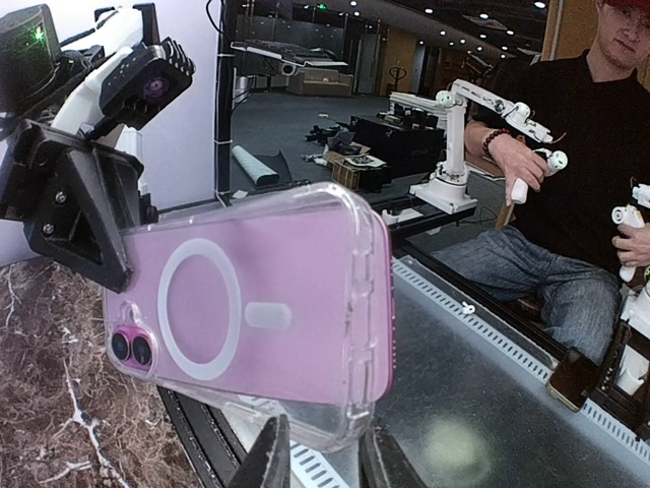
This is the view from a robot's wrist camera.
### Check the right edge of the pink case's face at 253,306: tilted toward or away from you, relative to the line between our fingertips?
toward me

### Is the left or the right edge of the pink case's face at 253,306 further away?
the left edge

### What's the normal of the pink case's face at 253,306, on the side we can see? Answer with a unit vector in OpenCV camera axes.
x=-0.35, y=-0.04, z=-0.93

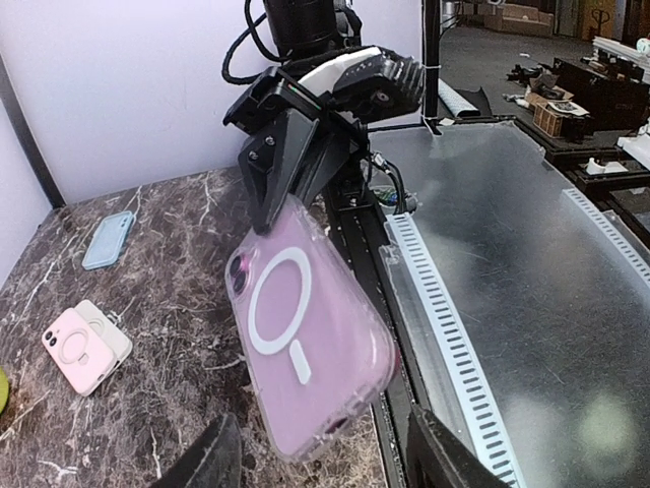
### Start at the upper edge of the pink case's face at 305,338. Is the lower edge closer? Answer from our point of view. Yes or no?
yes

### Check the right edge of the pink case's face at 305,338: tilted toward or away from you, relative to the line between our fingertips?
toward me

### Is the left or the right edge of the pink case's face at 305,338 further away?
the left edge

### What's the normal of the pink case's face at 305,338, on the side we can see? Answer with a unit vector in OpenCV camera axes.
x=-0.74, y=-0.37, z=-0.56

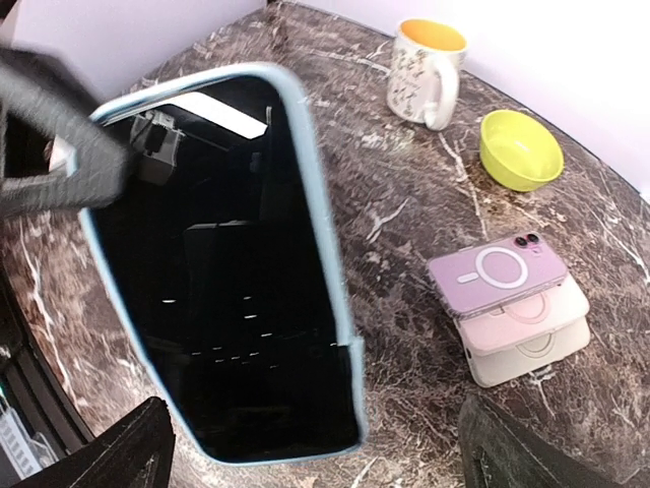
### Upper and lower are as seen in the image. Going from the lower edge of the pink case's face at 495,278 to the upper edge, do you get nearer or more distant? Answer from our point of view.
more distant

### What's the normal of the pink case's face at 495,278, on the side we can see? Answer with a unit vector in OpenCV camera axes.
x=-0.10, y=-0.70, z=-0.70

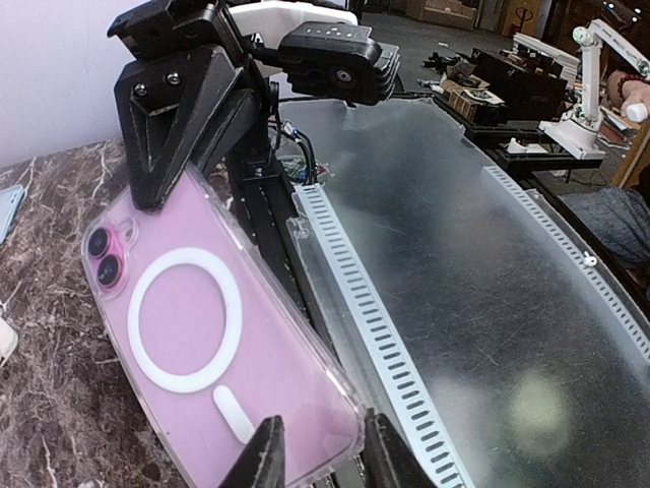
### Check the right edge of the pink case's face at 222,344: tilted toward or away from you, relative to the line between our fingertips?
toward me

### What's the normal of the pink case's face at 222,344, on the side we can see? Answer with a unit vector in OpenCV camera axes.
x=-0.23, y=-0.30, z=-0.92

